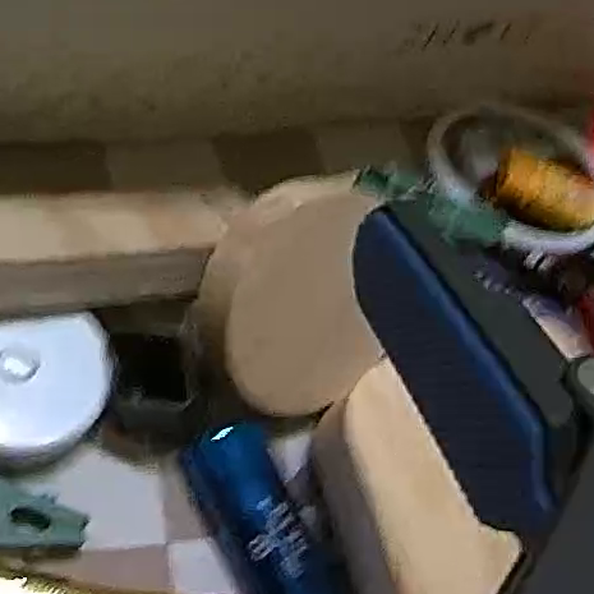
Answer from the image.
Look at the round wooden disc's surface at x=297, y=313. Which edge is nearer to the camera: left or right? Left.
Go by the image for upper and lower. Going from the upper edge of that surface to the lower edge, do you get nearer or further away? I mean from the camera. Further away.
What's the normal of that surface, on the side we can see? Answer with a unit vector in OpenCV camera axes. [0.60, 0.26, -0.75]
